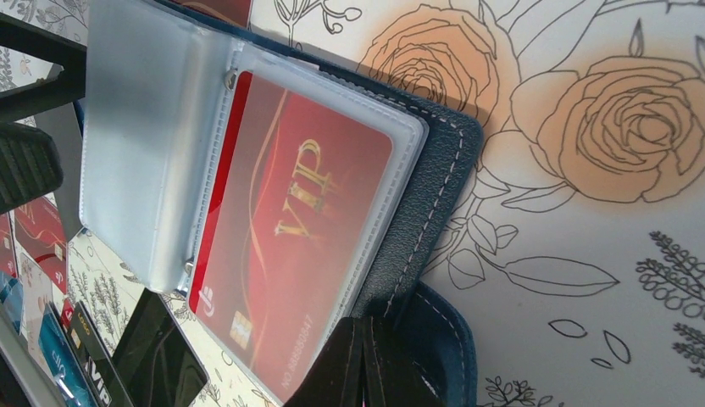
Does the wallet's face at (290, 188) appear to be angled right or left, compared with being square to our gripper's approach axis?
Left
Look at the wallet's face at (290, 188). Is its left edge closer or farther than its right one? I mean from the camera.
Farther
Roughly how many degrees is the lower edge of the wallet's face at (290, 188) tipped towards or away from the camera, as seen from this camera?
Away by 10°
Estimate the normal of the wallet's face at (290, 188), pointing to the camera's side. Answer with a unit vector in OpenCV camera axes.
(-0.48, 0.16, -0.86)
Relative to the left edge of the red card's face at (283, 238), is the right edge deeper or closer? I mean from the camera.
Closer
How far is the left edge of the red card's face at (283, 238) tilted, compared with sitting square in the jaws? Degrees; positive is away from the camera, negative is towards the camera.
29
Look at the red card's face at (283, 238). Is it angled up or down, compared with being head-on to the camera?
Down
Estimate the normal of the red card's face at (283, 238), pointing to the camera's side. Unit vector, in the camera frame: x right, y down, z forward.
(-0.53, 0.13, -0.84)
